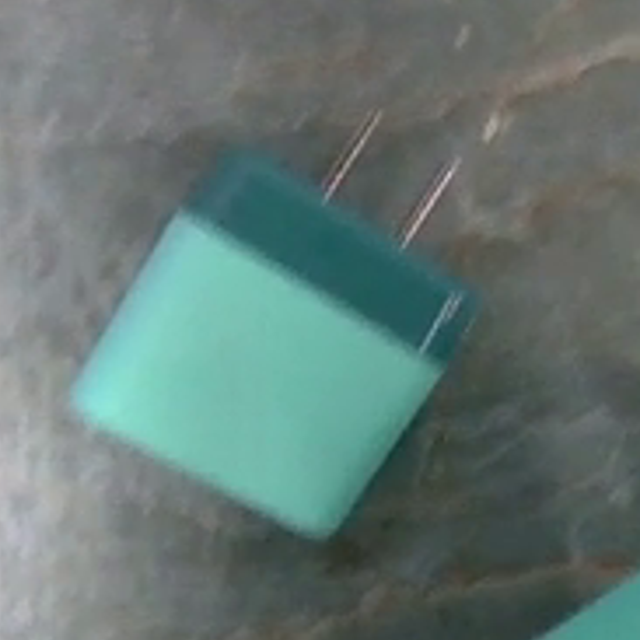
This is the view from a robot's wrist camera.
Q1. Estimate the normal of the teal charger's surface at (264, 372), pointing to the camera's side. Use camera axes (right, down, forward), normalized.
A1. x=0.09, y=0.09, z=-0.99

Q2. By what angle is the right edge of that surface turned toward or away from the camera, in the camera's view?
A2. 4 degrees away from the camera

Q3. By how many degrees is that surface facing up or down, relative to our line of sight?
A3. 7 degrees down

